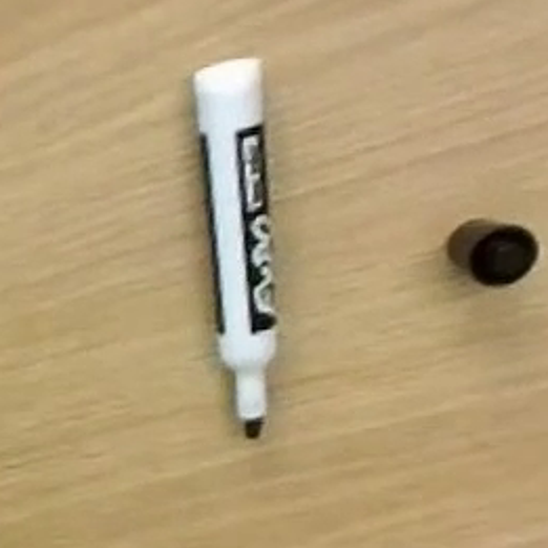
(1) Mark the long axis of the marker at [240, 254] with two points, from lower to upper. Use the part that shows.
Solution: [254, 438] and [226, 61]
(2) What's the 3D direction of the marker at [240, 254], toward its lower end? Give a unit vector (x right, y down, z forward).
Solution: [0.11, 0.96, 0.25]
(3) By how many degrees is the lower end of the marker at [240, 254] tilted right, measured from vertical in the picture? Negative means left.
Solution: 4
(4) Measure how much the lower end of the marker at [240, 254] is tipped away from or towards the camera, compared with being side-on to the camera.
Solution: 14° away
